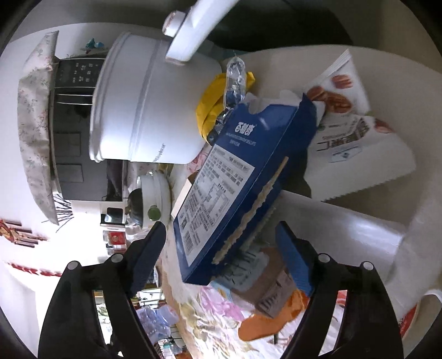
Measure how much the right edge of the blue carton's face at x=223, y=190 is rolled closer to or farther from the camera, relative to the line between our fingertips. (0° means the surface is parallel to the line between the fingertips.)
50° closer
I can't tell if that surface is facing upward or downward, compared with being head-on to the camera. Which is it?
up
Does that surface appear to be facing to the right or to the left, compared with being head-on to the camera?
left
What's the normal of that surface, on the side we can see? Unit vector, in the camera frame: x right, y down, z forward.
[-0.77, -0.35, -0.54]
